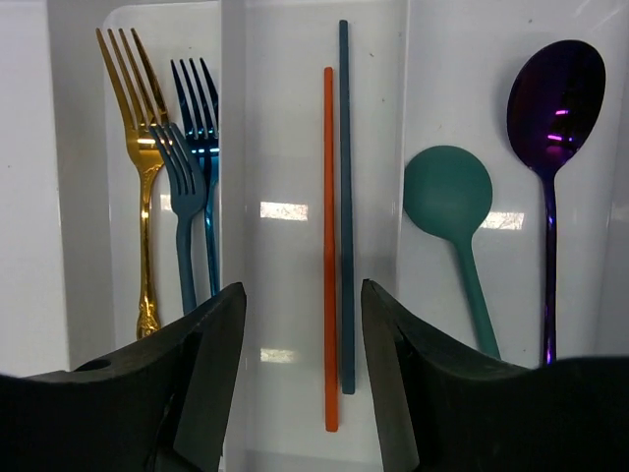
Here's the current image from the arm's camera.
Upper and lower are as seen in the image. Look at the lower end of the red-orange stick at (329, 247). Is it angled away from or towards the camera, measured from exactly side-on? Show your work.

Ends: lower (332, 432); upper (327, 67)
Axis, upper to lower (right, down, forward): [0.02, 1.00, 0.09]
Result: away

